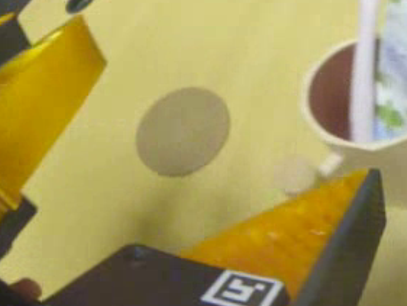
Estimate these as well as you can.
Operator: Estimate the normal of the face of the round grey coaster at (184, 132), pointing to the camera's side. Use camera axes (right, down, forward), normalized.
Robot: x=-0.47, y=-0.46, z=-0.75
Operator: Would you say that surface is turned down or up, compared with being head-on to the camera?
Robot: up
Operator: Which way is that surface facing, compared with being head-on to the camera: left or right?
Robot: left
